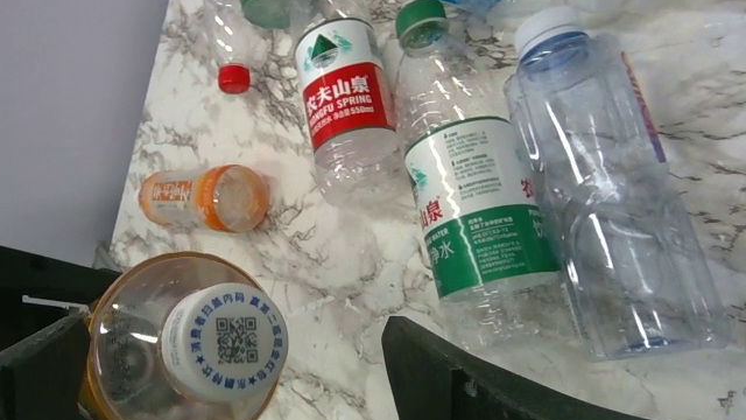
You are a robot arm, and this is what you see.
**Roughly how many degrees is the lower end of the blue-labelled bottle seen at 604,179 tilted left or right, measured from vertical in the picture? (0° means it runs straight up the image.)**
Right by 18 deg

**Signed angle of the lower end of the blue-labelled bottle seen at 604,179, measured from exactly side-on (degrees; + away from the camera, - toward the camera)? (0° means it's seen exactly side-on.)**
-9

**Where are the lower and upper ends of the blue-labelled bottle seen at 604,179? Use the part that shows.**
660,354 and 549,8

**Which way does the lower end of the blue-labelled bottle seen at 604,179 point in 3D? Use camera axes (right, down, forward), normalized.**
x=0.24, y=0.95, z=-0.20

